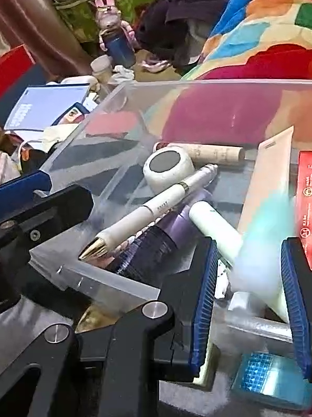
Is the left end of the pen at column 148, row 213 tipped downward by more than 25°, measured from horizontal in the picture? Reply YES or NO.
YES
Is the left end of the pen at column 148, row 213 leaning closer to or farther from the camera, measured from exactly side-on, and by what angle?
47° closer
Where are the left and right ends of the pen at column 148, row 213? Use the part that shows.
column 79, row 259 and column 217, row 166
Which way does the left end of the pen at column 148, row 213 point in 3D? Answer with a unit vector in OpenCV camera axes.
(-0.59, 0.39, -0.71)
